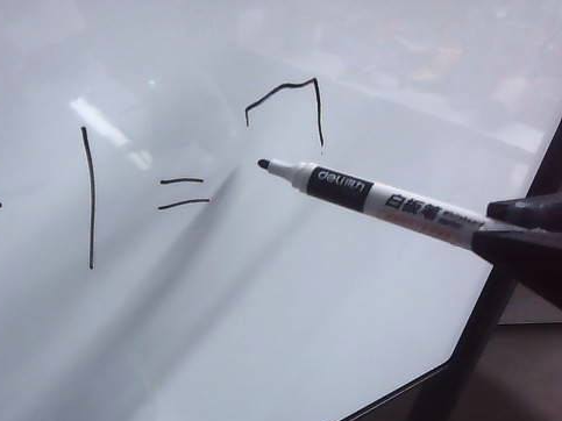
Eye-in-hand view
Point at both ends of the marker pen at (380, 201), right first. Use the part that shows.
(519, 244) and (258, 162)
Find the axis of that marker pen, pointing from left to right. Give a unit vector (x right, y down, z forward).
(0.87, 0.32, -0.36)
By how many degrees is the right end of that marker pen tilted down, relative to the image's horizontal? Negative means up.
17
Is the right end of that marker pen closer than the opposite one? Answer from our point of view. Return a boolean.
true
